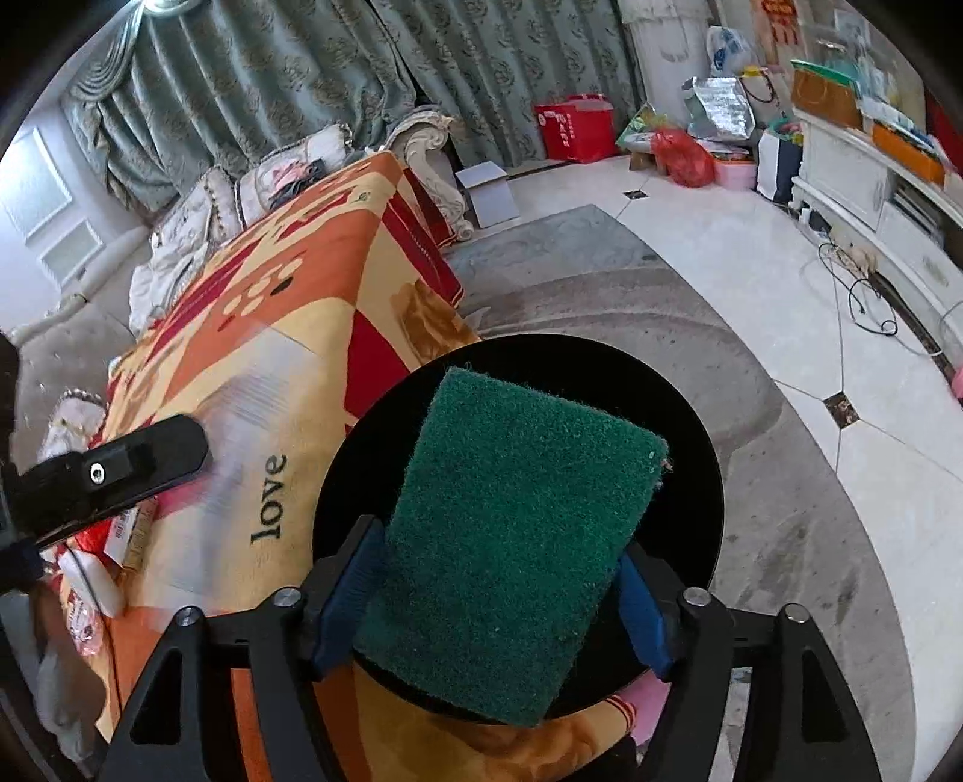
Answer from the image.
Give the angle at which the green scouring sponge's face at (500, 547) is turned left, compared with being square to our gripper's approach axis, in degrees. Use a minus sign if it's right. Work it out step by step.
Normal (right, down, forward): (-0.21, -0.23, -0.95)
Fingers: (0.01, -0.16, 0.99)
Result: 13
